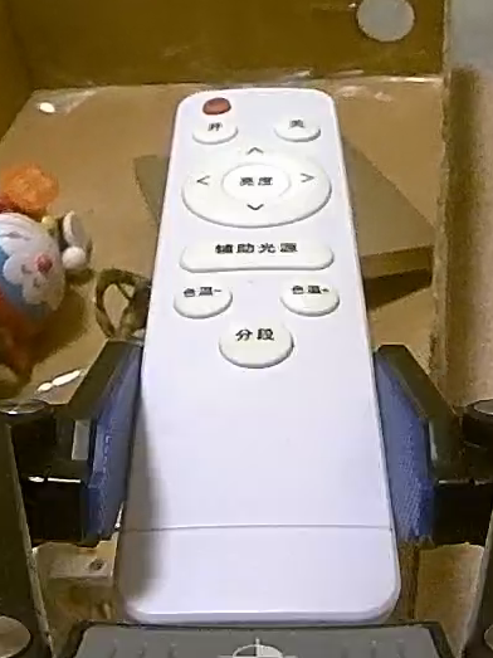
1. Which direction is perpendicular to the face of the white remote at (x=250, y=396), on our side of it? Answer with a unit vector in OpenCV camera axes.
x=-0.04, y=-0.71, z=-0.70
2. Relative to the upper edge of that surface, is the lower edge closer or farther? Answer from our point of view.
closer
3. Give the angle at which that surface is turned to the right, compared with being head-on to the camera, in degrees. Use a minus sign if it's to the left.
-2
